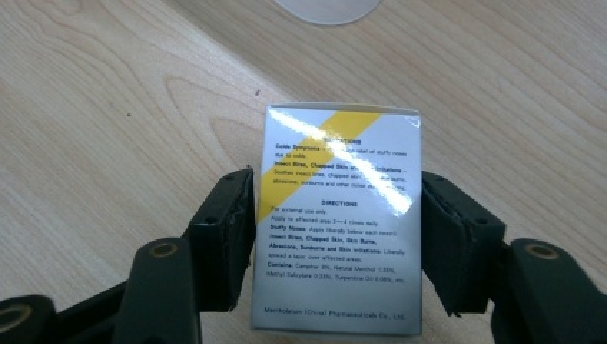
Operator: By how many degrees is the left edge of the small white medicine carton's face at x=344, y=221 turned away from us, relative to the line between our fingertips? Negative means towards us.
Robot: 0
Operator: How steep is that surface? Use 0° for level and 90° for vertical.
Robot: 1°
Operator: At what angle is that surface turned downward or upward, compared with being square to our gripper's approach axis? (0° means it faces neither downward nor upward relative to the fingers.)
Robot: 26° up
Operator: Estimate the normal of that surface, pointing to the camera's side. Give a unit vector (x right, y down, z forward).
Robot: [0.00, -0.14, -0.99]
